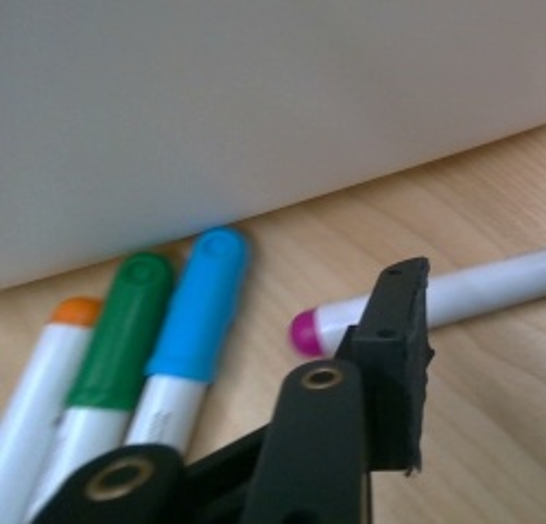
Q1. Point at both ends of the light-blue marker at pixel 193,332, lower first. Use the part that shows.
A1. 154,447 and 229,230

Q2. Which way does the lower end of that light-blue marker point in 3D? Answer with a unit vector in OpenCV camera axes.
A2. x=-0.26, y=0.93, z=-0.27

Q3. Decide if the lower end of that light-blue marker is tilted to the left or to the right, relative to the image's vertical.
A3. Left

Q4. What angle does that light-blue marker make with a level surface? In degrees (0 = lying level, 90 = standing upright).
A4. 1°

